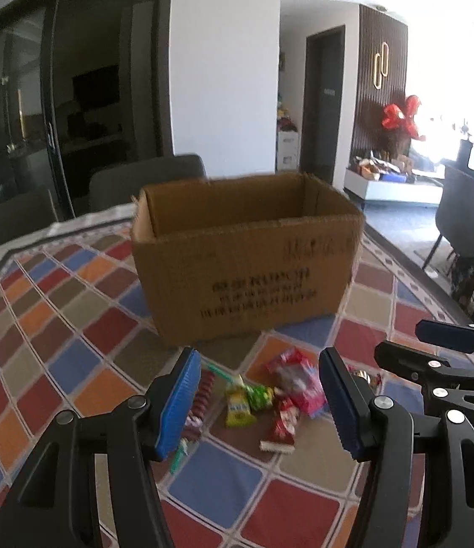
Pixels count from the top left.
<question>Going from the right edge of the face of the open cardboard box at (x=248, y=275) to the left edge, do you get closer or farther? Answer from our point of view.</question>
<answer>closer</answer>
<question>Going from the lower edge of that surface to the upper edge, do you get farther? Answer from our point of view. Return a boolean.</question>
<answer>false</answer>
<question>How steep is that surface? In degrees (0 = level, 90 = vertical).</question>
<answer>88 degrees</answer>
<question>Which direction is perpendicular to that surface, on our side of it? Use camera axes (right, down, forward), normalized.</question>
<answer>[0.21, 0.62, -0.76]</answer>
